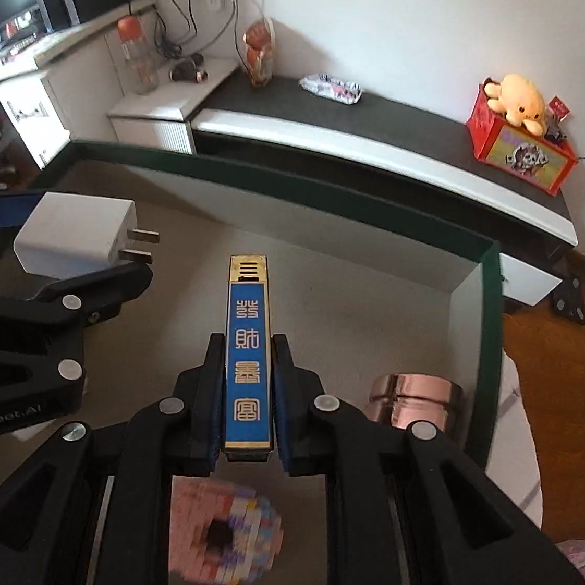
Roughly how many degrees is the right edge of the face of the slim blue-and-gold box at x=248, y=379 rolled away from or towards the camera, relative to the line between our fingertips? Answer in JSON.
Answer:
{"direction": "none", "degrees": 0}
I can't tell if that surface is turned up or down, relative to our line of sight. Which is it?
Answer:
up
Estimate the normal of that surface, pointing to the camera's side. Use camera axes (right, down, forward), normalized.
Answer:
x=0.10, y=-0.71, z=-0.70
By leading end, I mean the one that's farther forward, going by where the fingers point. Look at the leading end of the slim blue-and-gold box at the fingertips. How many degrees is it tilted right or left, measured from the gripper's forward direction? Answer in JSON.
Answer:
{"direction": "none", "degrees": 0}
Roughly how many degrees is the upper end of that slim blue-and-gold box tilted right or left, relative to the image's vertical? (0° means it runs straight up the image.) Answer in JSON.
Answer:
{"direction": "none", "degrees": 0}
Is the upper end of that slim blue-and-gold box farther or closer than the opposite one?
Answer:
farther
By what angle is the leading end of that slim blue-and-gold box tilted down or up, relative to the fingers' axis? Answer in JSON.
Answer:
{"direction": "up", "degrees": 25}
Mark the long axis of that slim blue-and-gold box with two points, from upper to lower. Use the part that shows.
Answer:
x=247, y=255 and x=249, y=460
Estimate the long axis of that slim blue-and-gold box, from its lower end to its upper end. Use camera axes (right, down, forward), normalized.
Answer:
x=-0.11, y=-0.71, z=0.70
